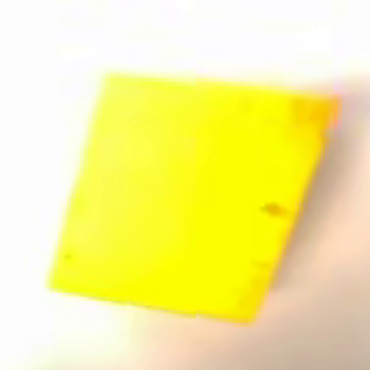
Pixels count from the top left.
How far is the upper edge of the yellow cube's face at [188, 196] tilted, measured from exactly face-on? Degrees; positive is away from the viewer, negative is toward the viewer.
-8

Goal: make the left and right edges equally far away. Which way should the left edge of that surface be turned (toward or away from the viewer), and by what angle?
Turn it 7 degrees away from the viewer.

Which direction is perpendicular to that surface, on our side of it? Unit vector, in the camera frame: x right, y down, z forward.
x=0.11, y=0.12, z=-0.99

